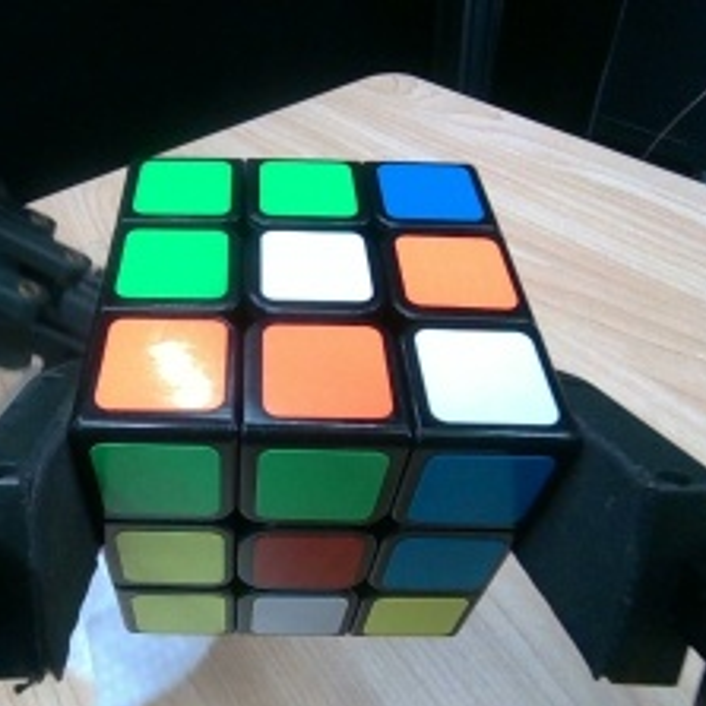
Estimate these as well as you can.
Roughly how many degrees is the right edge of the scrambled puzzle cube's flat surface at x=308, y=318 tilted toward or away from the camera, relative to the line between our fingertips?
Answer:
1° toward the camera
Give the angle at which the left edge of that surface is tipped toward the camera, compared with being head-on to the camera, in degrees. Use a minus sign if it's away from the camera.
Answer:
6
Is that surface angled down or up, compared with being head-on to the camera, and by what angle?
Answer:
45° up
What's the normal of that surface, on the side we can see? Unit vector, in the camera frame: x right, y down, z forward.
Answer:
x=0.12, y=-0.67, z=-0.73
